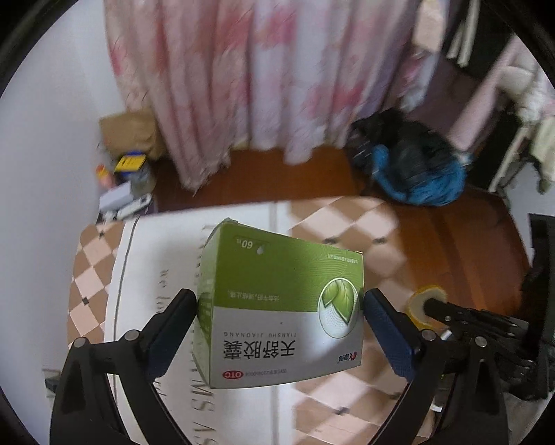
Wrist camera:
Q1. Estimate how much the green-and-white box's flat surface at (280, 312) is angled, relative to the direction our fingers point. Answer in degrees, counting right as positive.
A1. 29

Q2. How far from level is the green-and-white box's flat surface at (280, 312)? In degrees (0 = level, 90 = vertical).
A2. 26°

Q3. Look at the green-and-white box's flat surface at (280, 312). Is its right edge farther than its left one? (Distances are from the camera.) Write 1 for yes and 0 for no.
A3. 1

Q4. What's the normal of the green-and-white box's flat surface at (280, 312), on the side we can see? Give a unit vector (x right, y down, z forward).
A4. (0.44, -0.26, -0.86)

